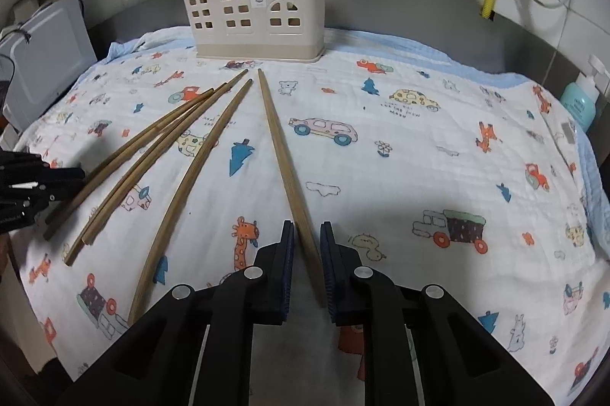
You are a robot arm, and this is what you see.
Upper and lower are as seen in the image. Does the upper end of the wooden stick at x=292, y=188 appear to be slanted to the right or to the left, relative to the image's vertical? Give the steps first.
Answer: Ends: upper x=260, y=68; lower x=327, y=306
Result: To the left.
